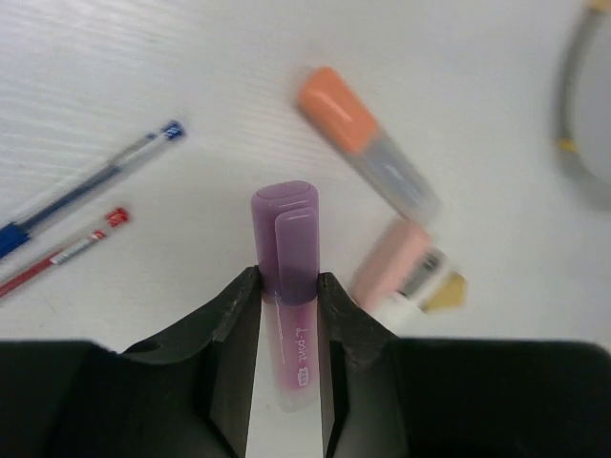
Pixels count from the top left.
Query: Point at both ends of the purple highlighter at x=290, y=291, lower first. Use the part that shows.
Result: x=297, y=410 and x=283, y=182
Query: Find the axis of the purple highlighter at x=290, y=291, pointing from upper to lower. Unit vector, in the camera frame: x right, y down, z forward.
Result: (0.02, 0.84, 0.53)
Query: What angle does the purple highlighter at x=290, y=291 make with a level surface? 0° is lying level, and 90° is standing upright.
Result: 12°
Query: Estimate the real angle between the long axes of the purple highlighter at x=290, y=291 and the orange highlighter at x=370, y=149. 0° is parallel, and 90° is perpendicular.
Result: 40°
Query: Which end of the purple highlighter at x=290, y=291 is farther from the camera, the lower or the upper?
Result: Lower
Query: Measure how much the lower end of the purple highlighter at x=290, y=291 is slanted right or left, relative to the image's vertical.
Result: 3° right
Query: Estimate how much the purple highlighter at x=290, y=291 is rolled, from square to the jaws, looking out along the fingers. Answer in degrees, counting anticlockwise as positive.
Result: 2
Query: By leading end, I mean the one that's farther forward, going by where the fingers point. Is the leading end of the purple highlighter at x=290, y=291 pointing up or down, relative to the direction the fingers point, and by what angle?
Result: 73° up
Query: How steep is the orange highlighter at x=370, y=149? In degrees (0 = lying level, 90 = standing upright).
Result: 9°
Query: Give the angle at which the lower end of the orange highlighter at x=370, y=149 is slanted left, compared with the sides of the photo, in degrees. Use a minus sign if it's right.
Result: -39
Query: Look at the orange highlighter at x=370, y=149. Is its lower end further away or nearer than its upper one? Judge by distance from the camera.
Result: Further away
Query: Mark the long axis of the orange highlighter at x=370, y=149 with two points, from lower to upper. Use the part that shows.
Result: x=429, y=221 and x=309, y=75
